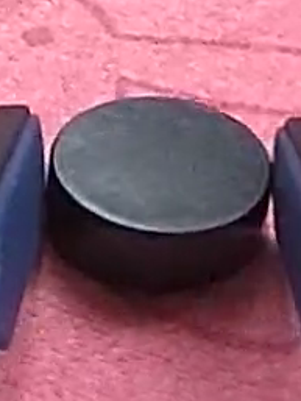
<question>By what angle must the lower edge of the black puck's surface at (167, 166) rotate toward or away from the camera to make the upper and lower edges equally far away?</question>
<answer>Turn it away from the camera by 45 degrees.</answer>
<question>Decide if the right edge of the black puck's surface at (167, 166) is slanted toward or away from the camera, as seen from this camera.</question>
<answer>Away.</answer>
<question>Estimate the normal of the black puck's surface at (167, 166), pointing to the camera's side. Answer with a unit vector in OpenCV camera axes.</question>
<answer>x=0.11, y=-0.68, z=-0.72</answer>
